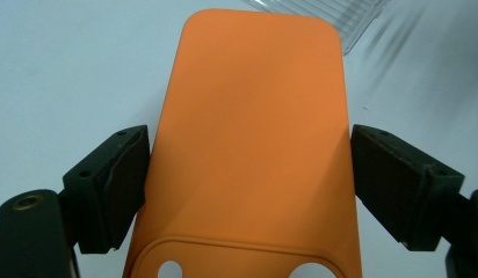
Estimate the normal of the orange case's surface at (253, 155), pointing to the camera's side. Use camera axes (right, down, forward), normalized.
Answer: (0.05, -0.38, -0.92)
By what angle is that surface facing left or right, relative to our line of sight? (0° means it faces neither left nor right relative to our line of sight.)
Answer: Right by 6°.
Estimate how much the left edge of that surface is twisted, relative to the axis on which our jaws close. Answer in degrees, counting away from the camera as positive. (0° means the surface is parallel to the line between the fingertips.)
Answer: -2
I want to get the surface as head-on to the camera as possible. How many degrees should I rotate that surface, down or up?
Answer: Turn it down by 19°.
